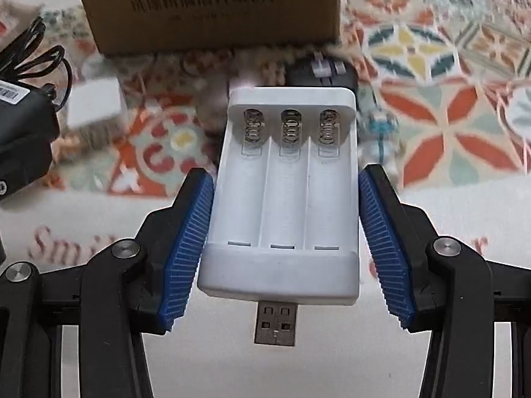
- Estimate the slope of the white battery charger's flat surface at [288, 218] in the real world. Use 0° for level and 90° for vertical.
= 3 degrees
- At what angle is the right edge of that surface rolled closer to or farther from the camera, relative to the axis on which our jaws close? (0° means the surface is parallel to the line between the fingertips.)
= closer by 4 degrees
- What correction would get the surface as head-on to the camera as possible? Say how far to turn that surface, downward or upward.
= turn it down by 28 degrees
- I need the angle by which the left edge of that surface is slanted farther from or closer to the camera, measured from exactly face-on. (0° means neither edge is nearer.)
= farther by 3 degrees
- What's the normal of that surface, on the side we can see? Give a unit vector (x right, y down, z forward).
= [-0.09, -0.51, -0.85]
